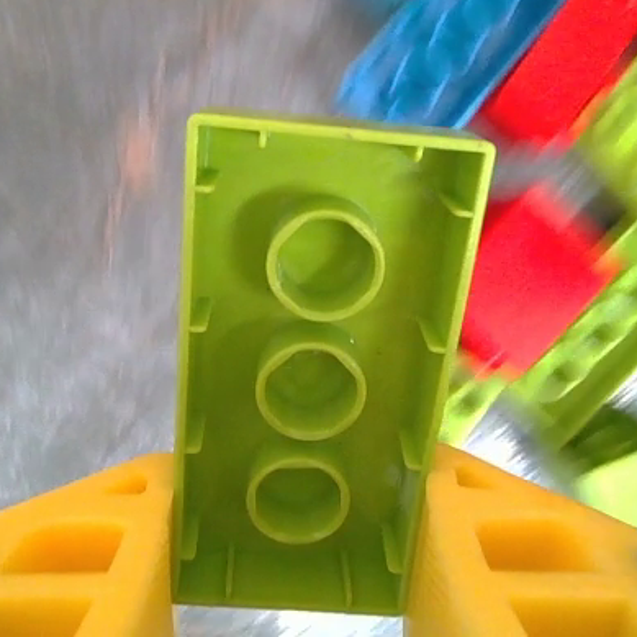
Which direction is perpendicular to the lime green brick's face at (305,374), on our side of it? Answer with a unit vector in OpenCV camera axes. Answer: [0.13, 0.34, -0.93]
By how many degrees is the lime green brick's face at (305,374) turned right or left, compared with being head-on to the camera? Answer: Right by 7°
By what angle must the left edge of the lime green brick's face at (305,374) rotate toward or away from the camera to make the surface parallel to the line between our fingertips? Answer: Turn it away from the camera by 6°
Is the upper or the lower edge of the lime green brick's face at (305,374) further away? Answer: The lower edge
